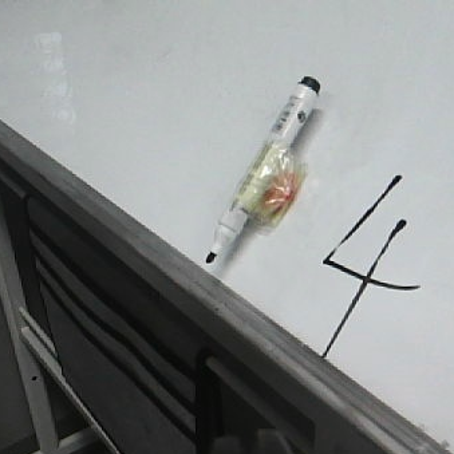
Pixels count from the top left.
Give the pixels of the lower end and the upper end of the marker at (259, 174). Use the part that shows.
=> (209, 263) and (313, 78)
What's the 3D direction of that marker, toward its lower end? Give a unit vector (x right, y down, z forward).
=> [-0.50, 0.86, -0.07]
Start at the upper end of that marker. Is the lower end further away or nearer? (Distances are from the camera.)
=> nearer
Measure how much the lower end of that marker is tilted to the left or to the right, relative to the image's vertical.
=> 30° left
